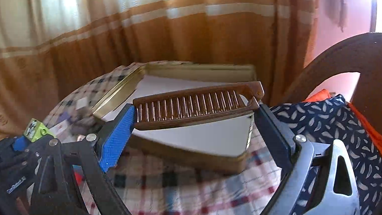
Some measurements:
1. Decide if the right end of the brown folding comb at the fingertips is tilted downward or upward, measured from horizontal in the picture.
Up
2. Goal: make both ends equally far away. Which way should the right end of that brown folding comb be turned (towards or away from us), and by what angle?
Turn it towards us by 3 degrees
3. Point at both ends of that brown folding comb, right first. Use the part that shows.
(263, 91) and (132, 115)
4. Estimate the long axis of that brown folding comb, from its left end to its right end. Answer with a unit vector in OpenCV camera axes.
(0.98, -0.17, 0.00)
